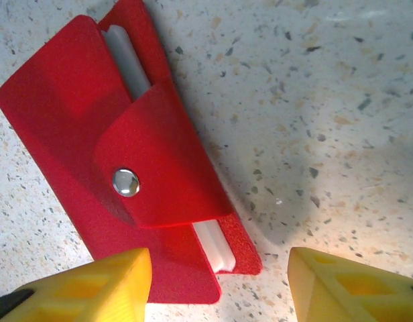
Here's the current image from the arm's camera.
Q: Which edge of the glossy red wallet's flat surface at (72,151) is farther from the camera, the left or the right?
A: left
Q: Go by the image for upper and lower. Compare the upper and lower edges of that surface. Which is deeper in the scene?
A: lower
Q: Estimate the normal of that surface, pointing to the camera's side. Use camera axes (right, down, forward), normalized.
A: x=-0.42, y=0.36, z=-0.84
